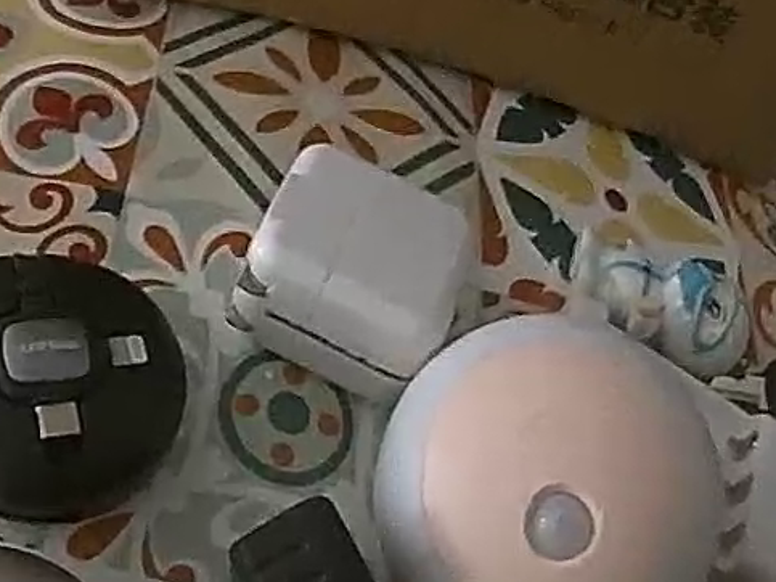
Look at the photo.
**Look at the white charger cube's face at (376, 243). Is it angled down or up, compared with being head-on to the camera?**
Up

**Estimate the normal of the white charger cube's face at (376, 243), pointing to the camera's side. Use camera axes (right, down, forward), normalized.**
(0.34, -0.59, -0.74)

